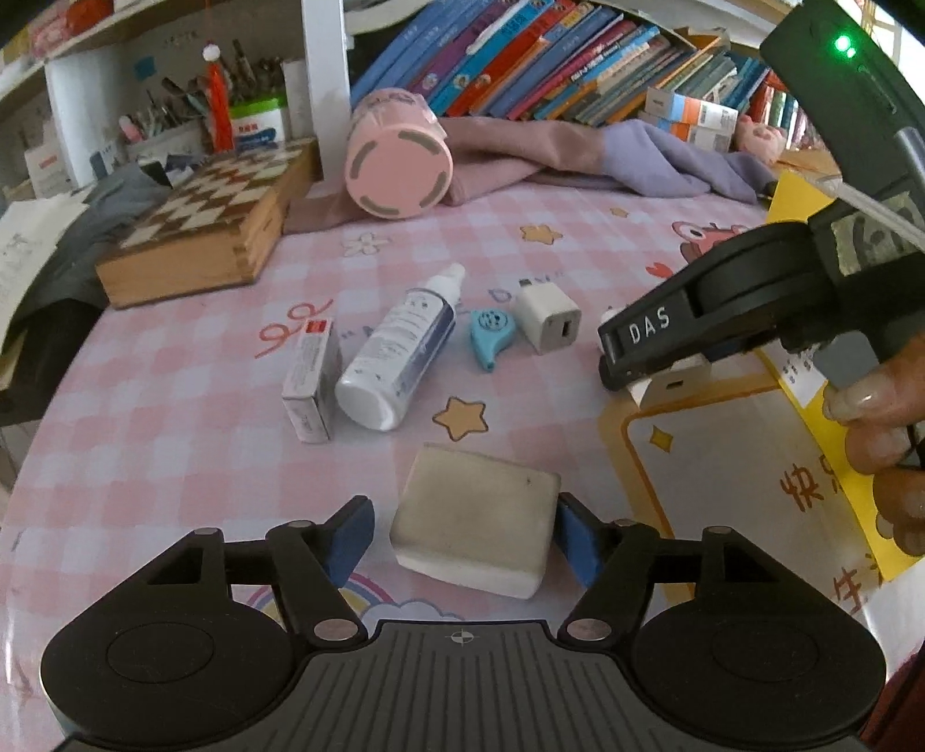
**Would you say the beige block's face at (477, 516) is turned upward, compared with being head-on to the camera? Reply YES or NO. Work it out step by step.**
Normal (right, down, forward): [-0.01, -0.67, -0.75]
Result: YES

